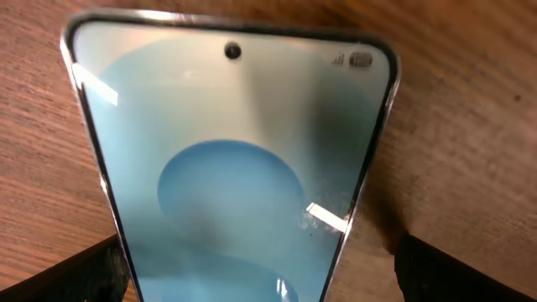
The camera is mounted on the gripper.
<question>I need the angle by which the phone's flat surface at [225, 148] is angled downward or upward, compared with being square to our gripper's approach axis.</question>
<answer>down by 2 deg</answer>
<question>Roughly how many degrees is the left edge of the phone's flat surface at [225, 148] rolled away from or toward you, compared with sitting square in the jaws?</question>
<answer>toward by 1 deg</answer>
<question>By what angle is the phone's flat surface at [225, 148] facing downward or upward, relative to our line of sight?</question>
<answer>down by 28 deg</answer>
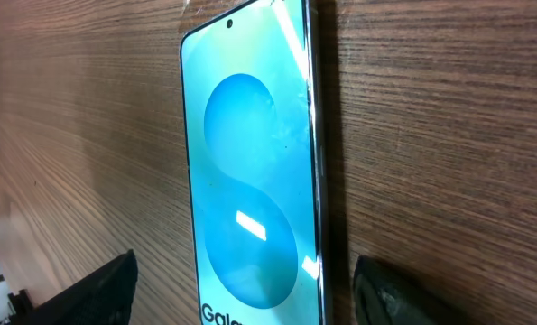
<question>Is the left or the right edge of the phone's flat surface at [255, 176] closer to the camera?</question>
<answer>right</answer>
